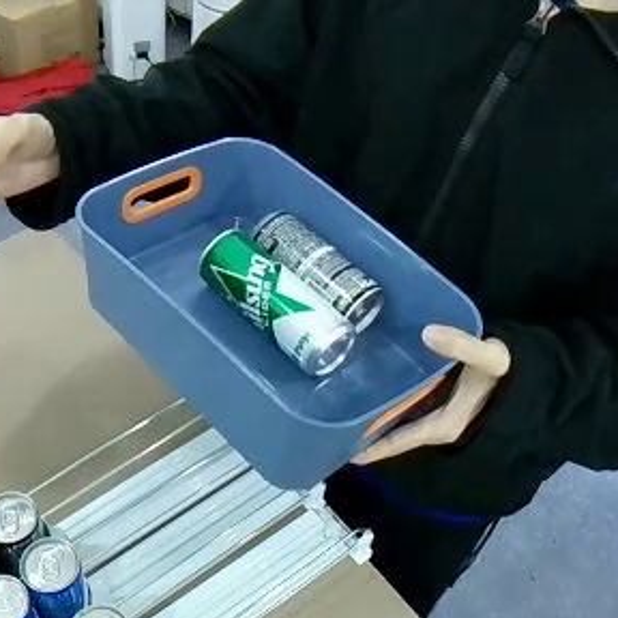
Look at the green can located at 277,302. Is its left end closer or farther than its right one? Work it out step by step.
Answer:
Ends: left 208,246; right 345,359
Axis, right to left (right, down, forward): [-0.71, -0.60, 0.38]
Result: farther
